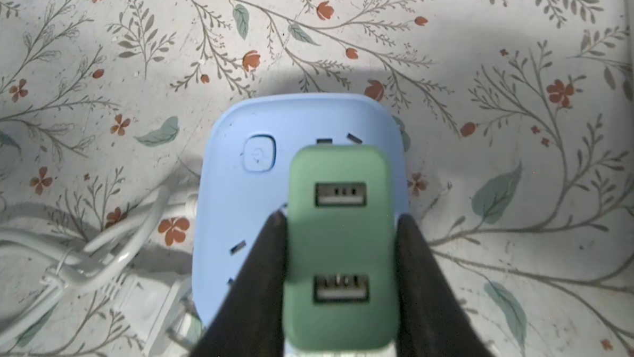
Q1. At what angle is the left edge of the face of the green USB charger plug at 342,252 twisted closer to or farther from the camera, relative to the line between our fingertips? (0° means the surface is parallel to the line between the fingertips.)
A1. 0°

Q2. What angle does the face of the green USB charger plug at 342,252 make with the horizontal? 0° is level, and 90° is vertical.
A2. 10°

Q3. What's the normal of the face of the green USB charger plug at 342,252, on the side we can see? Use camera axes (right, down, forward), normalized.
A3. [-0.06, -0.01, -1.00]

